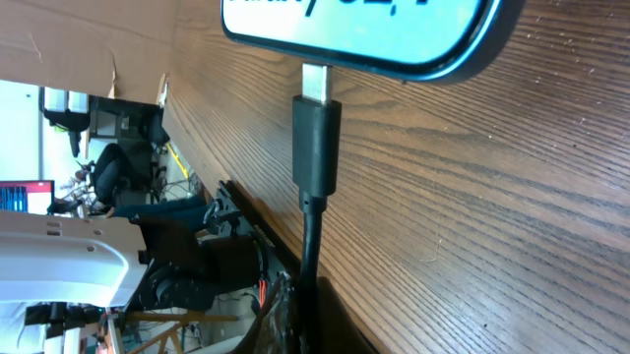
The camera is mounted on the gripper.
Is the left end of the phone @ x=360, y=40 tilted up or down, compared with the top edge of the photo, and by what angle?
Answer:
up by 6 deg
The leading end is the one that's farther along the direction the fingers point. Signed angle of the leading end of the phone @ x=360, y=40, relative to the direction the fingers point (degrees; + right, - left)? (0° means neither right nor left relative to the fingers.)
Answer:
-40
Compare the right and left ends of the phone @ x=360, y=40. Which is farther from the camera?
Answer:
the left end
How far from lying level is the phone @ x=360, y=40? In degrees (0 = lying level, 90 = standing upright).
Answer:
3 deg
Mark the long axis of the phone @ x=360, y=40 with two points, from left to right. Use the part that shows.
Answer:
x=222, y=26 and x=508, y=55
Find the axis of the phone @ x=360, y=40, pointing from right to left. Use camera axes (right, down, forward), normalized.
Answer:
[-0.65, -0.37, 0.67]
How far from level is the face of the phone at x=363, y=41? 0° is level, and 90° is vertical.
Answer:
10 deg
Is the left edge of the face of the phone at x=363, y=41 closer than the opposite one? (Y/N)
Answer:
N
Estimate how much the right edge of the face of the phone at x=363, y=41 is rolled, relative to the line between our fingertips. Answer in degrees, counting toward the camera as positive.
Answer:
49
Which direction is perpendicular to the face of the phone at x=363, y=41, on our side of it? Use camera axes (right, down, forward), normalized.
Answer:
[-0.75, 0.16, -0.64]
